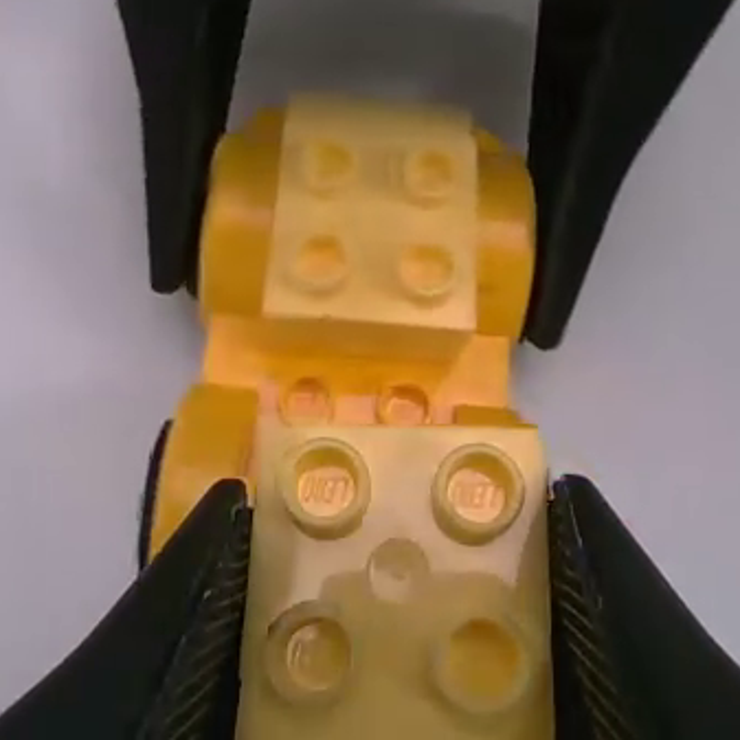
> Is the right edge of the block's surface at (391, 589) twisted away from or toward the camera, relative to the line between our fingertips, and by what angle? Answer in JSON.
{"direction": "none", "degrees": 0}
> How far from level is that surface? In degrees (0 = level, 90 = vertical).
4°.
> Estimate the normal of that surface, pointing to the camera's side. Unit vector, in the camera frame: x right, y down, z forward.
[-0.01, -0.30, -0.95]
